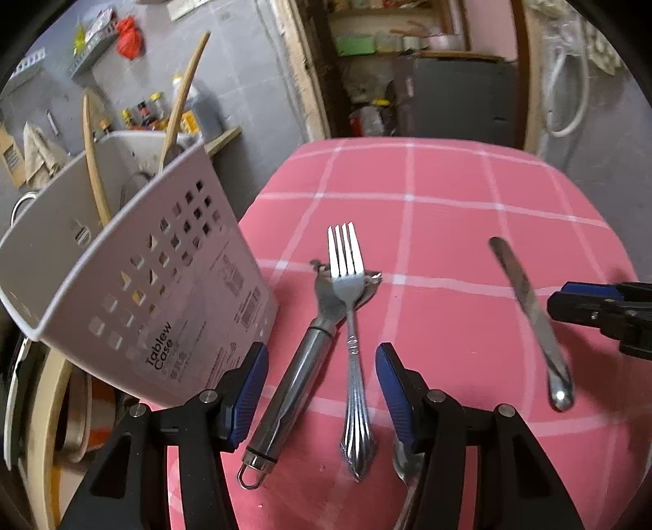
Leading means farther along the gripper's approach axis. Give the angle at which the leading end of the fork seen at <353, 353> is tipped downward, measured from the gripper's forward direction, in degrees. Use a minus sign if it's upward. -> -35
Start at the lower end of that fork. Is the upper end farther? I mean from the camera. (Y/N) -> Y
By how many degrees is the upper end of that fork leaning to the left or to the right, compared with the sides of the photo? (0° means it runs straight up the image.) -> 4 deg left.
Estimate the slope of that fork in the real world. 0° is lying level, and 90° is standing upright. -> 1 deg.
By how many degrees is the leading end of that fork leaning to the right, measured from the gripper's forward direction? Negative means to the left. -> 0
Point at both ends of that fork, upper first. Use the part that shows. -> <342, 223> and <359, 481>
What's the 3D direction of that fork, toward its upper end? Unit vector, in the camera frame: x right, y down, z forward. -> [-0.01, -0.72, 0.69]
